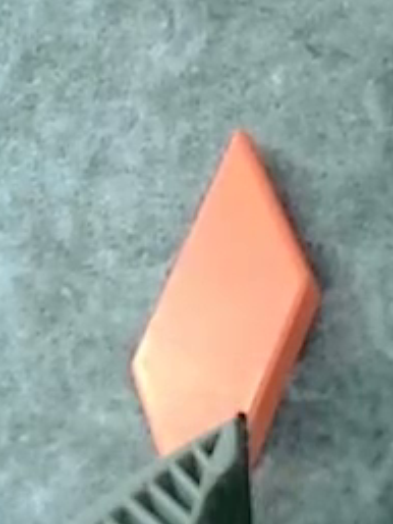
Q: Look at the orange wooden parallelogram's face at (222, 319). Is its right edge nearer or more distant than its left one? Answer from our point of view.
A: nearer
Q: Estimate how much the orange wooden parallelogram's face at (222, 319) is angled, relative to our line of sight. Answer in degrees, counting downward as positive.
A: -17
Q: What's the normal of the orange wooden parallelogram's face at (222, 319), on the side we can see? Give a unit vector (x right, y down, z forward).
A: x=-0.39, y=-0.33, z=-0.86
